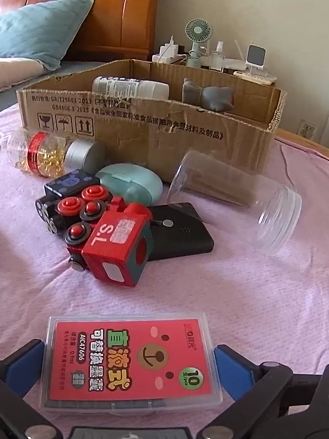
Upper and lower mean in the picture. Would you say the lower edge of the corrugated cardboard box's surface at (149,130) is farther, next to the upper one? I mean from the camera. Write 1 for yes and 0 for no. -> 1
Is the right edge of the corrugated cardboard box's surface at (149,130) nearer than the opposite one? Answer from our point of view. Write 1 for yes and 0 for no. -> 1
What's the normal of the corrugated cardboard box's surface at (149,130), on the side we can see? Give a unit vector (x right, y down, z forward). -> x=-0.38, y=0.55, z=-0.74
